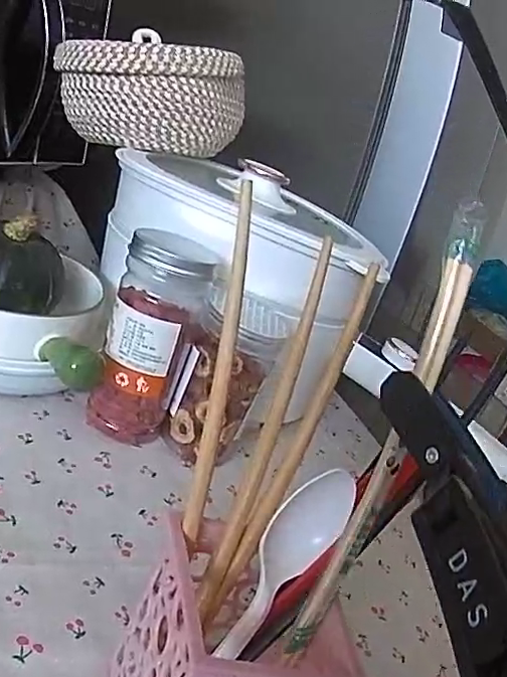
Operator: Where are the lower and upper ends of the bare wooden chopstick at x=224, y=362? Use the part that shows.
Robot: x=185, y=547 and x=246, y=178
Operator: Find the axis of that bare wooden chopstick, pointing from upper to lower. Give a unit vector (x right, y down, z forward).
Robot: x=-0.21, y=0.98, z=0.04
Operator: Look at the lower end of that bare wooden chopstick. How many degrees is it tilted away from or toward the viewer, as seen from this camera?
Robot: 6 deg away
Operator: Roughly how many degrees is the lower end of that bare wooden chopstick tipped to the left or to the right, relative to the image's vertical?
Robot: 9 deg left
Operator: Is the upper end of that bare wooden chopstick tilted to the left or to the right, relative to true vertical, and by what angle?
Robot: 12 deg left
